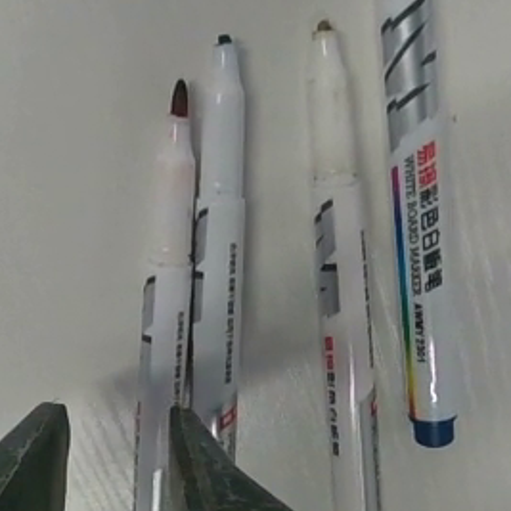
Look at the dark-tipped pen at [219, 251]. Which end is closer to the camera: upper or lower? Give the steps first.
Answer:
Ends: upper [226, 35]; lower [213, 455]
Axis, lower to upper (right, down, forward): (0.04, -0.98, -0.17)
Result: upper
